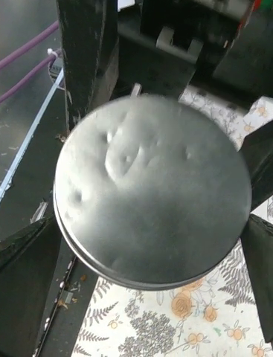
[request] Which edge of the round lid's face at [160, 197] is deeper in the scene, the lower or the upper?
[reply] the upper edge
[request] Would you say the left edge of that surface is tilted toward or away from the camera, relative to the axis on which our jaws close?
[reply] toward the camera
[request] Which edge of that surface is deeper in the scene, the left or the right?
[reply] the right edge
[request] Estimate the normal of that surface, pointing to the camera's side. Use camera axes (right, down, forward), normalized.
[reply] (0.14, -0.35, -0.93)
